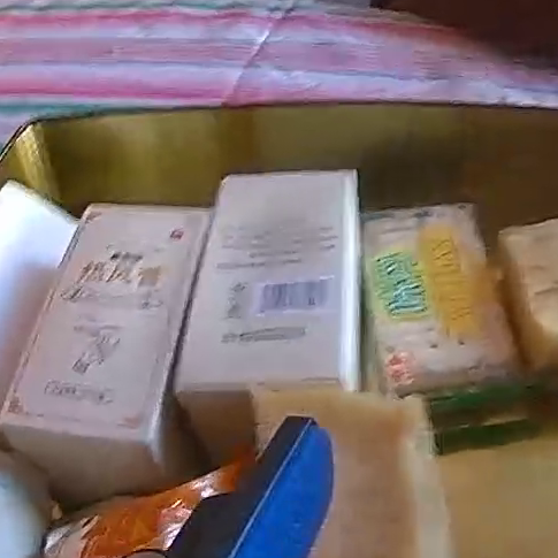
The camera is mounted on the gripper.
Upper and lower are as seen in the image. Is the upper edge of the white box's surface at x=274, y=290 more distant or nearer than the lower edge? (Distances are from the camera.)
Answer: More distant
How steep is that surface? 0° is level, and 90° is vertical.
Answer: 5 degrees
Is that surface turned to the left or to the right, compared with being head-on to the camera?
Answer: Left
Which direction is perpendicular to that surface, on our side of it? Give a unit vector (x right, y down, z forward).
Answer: x=-0.17, y=-0.70, z=-0.69
